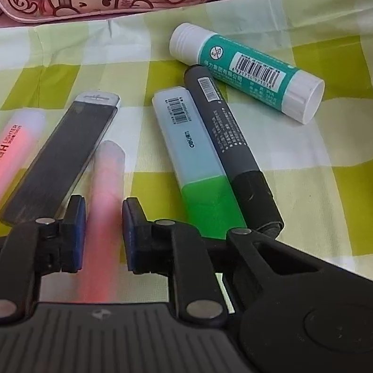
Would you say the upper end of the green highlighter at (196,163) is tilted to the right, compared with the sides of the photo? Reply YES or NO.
NO
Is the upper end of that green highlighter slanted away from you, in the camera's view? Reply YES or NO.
YES
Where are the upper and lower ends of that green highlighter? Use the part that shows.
(165,88) and (224,238)
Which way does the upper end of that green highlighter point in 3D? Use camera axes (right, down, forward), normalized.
x=-0.27, y=-0.77, z=0.57
